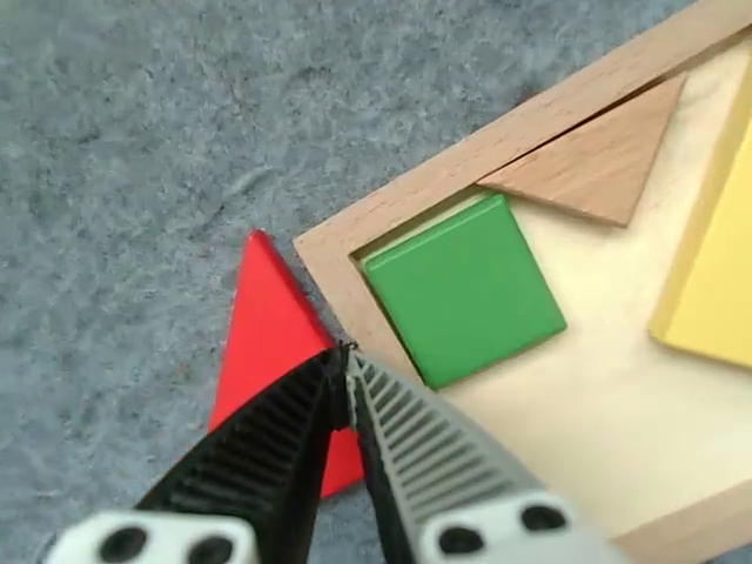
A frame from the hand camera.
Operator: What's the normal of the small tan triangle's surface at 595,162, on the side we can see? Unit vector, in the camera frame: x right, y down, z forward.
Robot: x=-0.12, y=0.14, z=-0.98
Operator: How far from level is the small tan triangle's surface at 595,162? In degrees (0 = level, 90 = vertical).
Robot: 3 deg
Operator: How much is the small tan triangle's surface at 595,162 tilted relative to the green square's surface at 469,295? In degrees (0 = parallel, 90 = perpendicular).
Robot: 3 deg
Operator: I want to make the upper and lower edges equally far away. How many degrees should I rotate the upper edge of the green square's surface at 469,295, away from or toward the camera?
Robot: turn it 12 deg away from the camera
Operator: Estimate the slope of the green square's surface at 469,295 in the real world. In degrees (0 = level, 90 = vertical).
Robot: 0 deg
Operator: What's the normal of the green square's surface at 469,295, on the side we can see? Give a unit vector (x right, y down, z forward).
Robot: x=-0.10, y=0.18, z=-0.98
